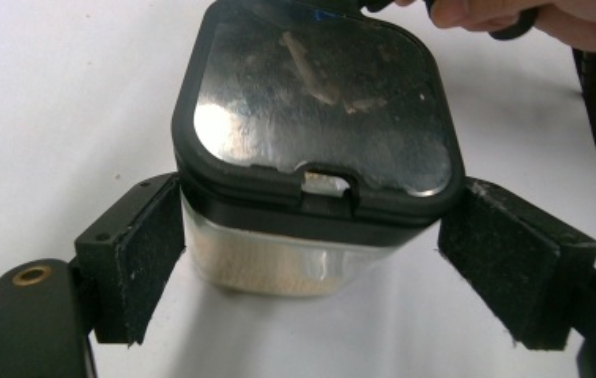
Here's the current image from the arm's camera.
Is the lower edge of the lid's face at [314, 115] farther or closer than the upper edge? Closer.
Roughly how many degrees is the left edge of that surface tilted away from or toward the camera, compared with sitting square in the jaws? Toward by 9 degrees.
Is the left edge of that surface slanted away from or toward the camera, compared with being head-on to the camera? Toward.
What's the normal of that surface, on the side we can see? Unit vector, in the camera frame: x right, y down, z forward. [0.21, -0.47, -0.86]
